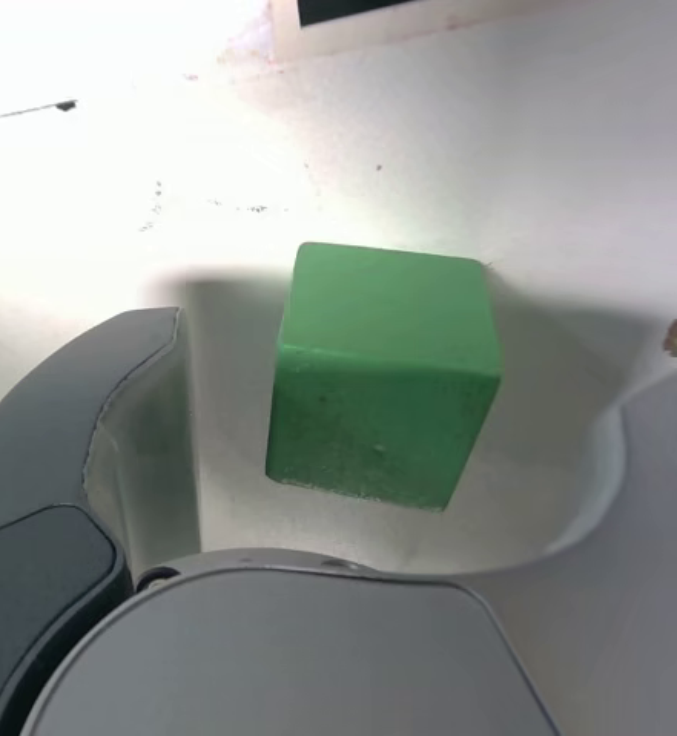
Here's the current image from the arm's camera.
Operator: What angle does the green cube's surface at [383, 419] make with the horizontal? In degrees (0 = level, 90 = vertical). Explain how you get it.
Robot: Normal (right, down, forward): x=0.03, y=0.51, z=-0.86
Up: x=-0.06, y=0.64, z=-0.77
Result: 11 degrees.
